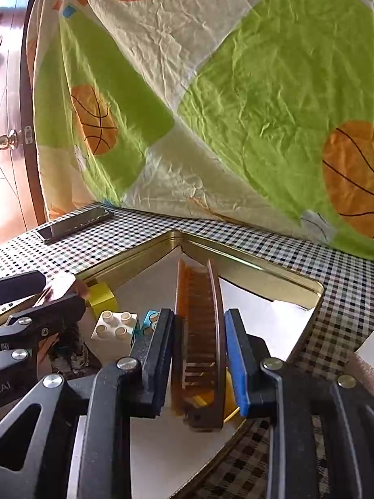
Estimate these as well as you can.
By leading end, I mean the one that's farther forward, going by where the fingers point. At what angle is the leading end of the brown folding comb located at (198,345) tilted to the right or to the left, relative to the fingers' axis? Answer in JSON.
{"direction": "none", "degrees": 0}
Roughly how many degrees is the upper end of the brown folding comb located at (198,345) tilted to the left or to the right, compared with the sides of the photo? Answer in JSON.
{"direction": "none", "degrees": 0}
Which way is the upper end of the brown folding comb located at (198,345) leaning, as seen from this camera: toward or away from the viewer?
away
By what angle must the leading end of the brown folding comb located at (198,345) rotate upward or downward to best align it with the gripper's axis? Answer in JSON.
{"turn": "down", "degrees": 30}
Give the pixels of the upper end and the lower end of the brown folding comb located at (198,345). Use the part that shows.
(198,258) and (198,430)
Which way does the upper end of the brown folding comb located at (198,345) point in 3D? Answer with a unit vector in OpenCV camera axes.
[0.03, -0.70, 0.71]
